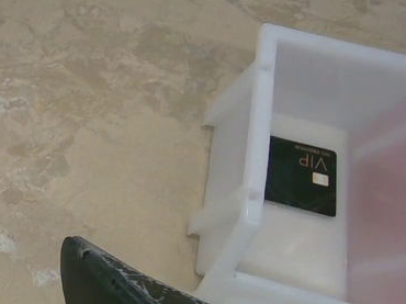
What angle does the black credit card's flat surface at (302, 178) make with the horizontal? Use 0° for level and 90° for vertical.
1°

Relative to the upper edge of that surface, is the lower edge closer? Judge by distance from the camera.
Yes

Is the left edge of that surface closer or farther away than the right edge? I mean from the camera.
Closer

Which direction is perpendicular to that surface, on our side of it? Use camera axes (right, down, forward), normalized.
[0.43, -0.37, -0.82]

